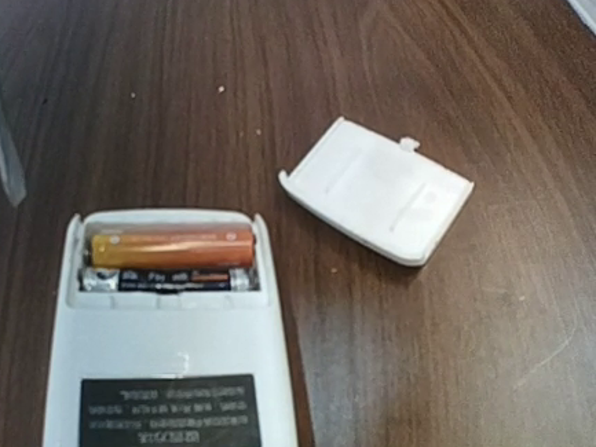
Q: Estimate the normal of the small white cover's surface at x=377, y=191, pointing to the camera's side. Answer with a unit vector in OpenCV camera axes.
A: [-0.15, -0.52, -0.84]
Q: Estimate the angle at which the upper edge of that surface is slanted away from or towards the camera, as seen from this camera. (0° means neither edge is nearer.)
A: 35° away
